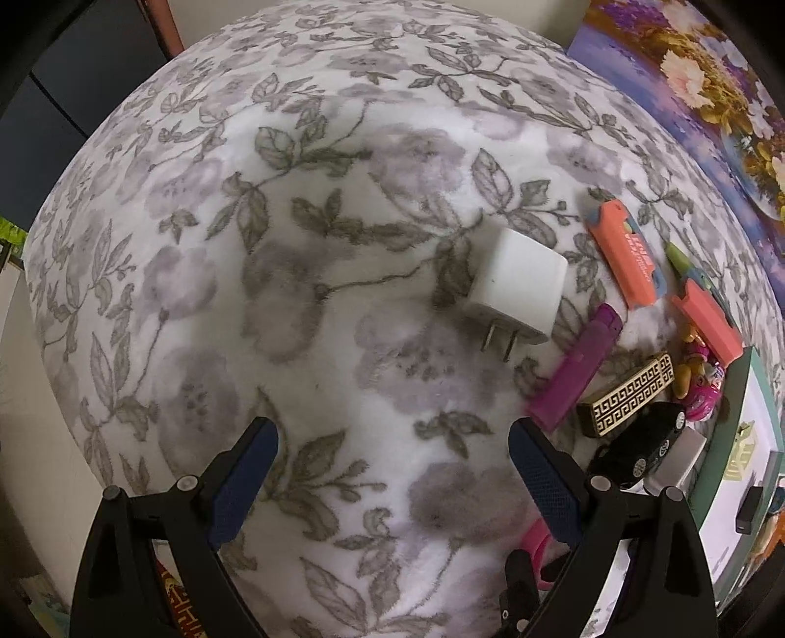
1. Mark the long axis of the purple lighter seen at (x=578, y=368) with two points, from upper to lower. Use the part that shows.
(x=614, y=309) and (x=537, y=425)
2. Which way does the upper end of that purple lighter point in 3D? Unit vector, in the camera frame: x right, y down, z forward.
[0.70, -0.69, 0.17]
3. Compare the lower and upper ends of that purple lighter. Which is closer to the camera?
lower
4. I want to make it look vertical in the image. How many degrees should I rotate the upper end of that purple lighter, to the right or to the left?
turn it 34 degrees left
